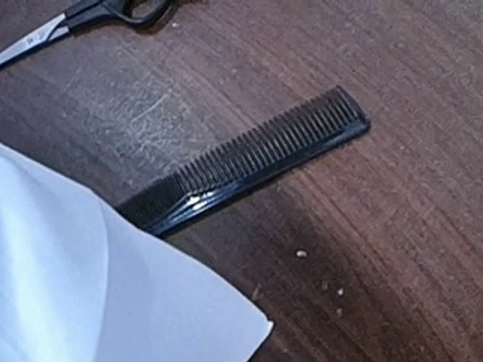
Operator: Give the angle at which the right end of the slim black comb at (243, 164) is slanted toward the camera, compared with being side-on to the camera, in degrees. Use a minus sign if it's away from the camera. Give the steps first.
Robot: Ends: right (359, 103); left (128, 229)
Axis, left to right (right, down, forward): x=0.87, y=-0.48, z=0.02
Result: -2
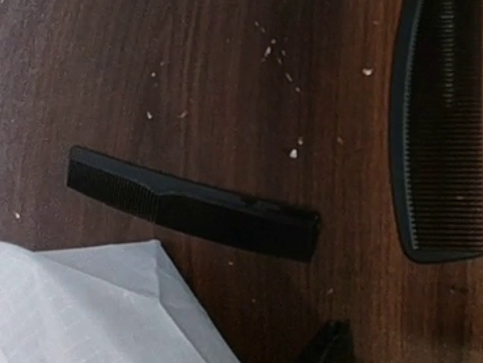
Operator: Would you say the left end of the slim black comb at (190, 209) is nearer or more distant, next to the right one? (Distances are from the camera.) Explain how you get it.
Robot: Ends: left (66, 165); right (316, 244)
Axis, right to left (right, down, forward): x=-0.80, y=-0.17, z=0.57
Result: More distant
